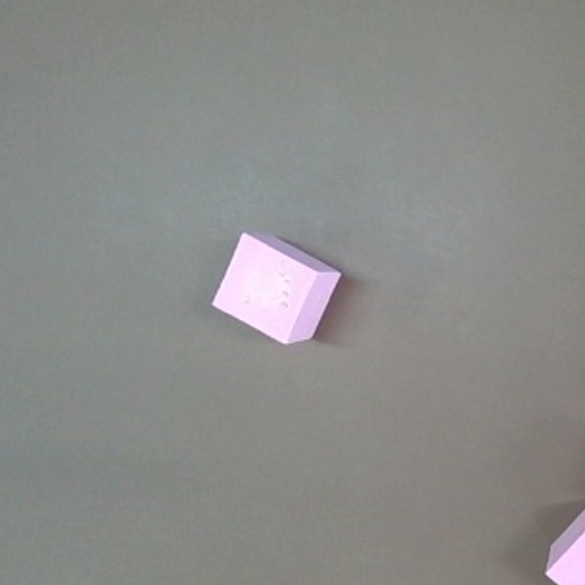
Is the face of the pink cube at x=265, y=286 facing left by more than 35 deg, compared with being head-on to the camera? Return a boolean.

False

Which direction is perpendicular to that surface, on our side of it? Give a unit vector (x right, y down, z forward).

(-0.36, 0.04, -0.93)

